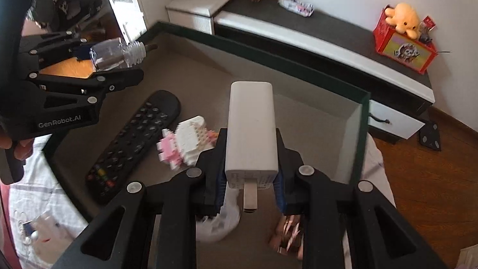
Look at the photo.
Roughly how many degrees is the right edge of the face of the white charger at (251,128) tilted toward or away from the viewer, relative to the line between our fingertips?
Toward by 1 degree.

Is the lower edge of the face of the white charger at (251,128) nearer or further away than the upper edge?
Nearer.

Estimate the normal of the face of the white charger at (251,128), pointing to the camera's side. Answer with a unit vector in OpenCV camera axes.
(-0.04, -0.48, -0.88)

